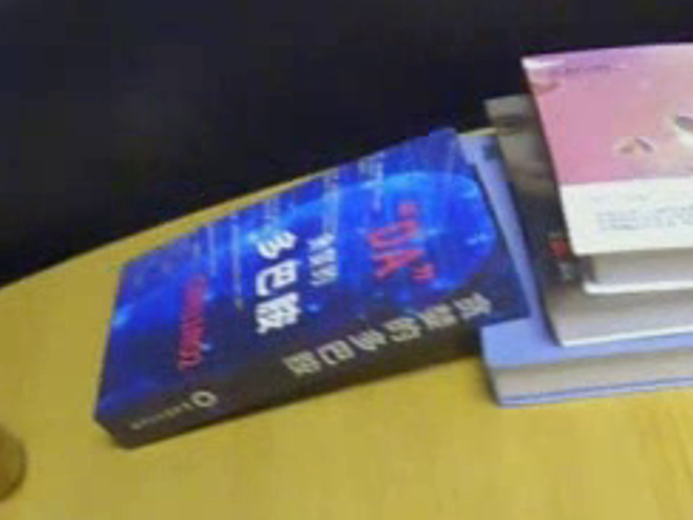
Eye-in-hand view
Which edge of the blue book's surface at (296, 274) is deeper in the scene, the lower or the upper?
Upper.

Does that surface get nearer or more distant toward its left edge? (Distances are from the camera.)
More distant.

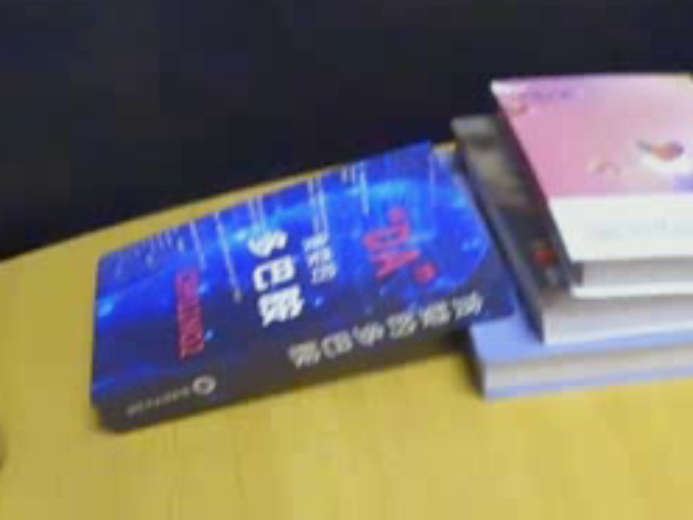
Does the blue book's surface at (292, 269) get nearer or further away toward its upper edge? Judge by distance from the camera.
Further away.

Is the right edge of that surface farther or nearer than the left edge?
Nearer.

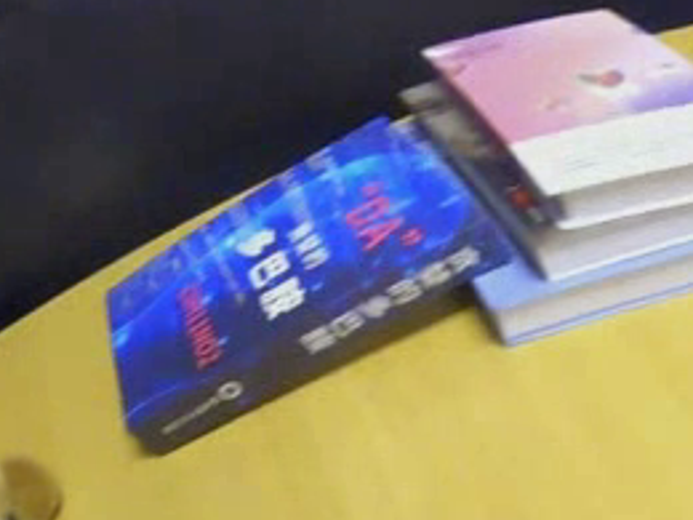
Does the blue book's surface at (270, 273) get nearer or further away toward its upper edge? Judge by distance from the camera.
Further away.

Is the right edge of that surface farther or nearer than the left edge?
Nearer.

